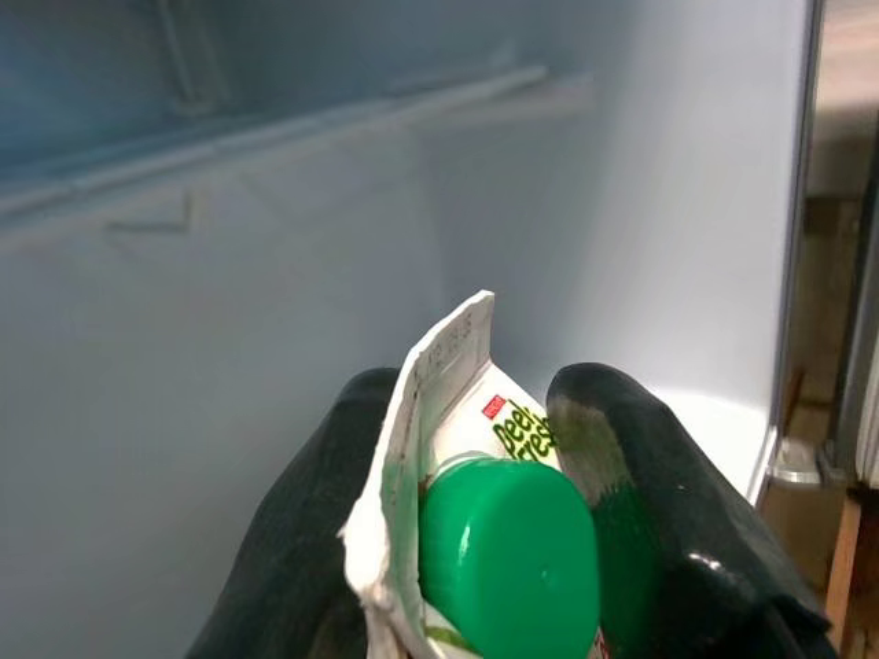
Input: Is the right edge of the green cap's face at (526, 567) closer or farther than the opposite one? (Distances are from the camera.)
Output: farther
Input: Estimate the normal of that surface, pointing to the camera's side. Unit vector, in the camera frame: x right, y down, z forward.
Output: [0.42, -0.25, -0.87]
